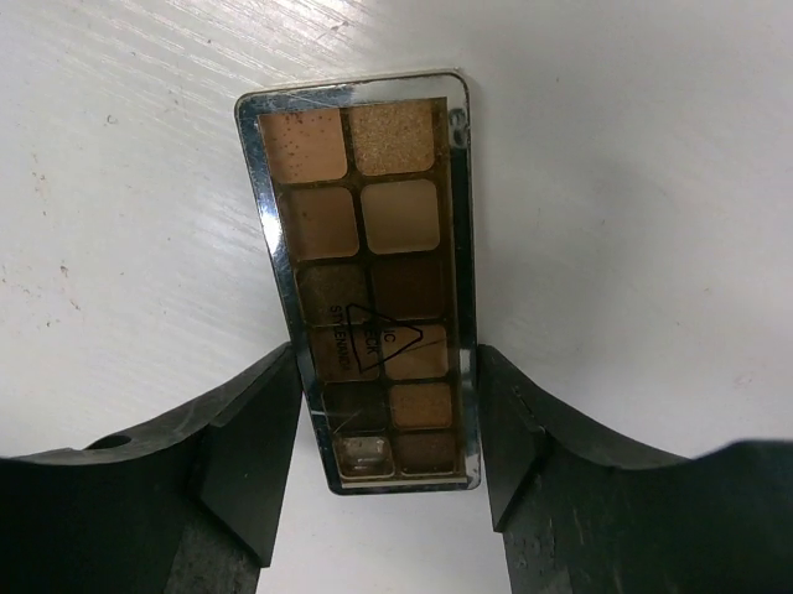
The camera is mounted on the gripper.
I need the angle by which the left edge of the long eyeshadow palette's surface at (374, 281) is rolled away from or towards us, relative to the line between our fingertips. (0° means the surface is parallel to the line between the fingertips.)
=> 1° away
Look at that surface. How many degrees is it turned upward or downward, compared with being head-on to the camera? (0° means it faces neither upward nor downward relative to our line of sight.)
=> 26° down
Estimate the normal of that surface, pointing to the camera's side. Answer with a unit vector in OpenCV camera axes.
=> x=-0.04, y=0.46, z=-0.89
